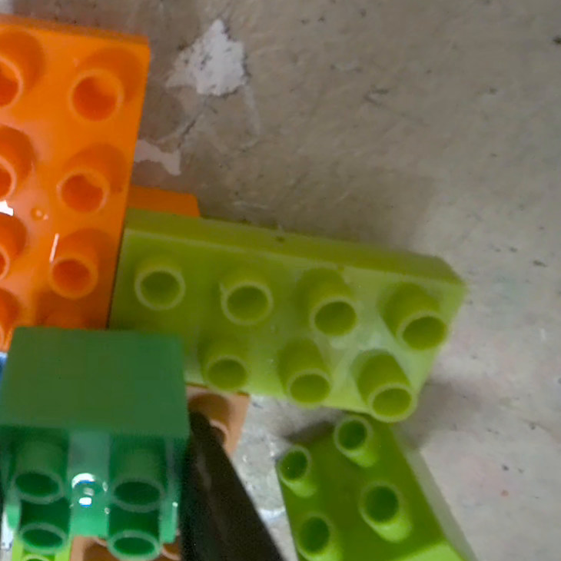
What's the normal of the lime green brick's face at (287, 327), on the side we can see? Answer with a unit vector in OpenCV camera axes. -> [0.29, 0.50, -0.82]
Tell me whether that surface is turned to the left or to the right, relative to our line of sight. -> To the right
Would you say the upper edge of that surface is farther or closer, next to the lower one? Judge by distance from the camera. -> Closer
